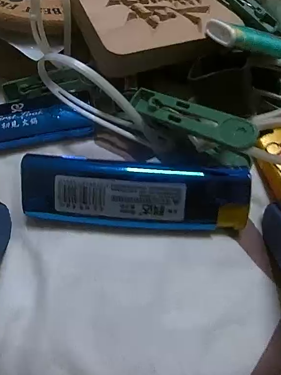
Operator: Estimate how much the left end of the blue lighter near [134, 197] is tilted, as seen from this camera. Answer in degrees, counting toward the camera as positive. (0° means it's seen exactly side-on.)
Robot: 1
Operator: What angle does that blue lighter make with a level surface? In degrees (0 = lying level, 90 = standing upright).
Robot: 1 deg.
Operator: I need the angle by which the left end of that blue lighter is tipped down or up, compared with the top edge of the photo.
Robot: 4 deg up.
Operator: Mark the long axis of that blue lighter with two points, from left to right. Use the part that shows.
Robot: [18, 185] and [250, 201]
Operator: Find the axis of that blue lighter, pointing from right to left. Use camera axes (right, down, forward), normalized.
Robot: (-1.00, -0.07, -0.03)
